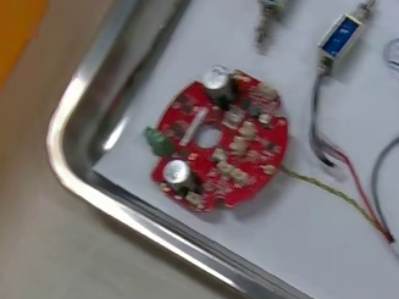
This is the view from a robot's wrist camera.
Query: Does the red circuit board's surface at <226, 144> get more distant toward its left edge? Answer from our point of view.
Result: yes
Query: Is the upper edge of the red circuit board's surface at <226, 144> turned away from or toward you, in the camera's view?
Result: away from me
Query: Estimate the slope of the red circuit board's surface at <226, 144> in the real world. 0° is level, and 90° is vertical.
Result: 6°
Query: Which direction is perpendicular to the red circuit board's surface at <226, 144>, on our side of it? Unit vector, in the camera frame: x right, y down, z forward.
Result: [-0.32, -0.47, -0.83]
